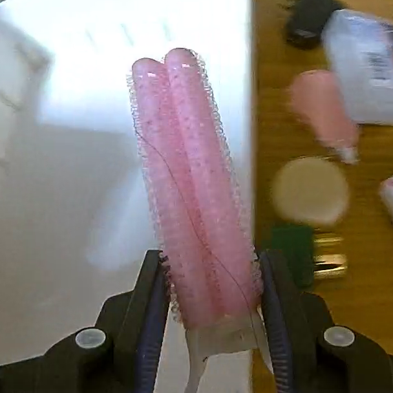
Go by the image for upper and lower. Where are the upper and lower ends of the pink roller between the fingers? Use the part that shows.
(162,52) and (229,320)
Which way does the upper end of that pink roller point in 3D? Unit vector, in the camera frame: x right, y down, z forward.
x=-0.24, y=-0.96, z=0.13
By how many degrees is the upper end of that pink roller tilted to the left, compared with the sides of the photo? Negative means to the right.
14
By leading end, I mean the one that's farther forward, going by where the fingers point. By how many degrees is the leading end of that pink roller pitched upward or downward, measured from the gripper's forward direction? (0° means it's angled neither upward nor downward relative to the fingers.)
Up by 63 degrees.
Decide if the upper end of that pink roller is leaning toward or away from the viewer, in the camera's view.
Away.
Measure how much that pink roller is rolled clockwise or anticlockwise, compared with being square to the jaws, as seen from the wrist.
Anticlockwise by 16 degrees.
